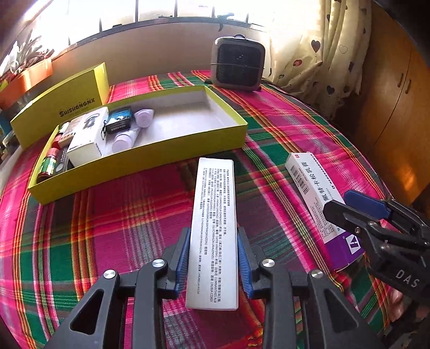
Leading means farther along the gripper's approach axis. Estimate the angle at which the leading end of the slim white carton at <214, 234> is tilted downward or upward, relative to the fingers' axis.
40 degrees upward

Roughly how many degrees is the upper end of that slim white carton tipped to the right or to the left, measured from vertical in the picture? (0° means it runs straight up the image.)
2 degrees to the right

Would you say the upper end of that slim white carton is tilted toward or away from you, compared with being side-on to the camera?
away from me

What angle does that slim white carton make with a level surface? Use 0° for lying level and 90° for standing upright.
2 degrees

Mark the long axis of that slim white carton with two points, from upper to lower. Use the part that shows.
<216, 158> and <211, 310>

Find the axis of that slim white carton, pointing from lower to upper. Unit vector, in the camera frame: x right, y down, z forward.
[0.03, -0.76, 0.64]

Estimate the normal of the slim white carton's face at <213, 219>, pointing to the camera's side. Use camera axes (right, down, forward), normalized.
[0.00, -0.65, -0.76]

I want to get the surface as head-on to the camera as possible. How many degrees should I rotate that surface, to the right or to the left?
0 degrees

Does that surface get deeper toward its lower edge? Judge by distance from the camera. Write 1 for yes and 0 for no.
0

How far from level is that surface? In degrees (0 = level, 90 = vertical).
5 degrees

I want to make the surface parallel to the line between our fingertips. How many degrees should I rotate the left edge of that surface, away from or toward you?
turn it 1 degree toward me

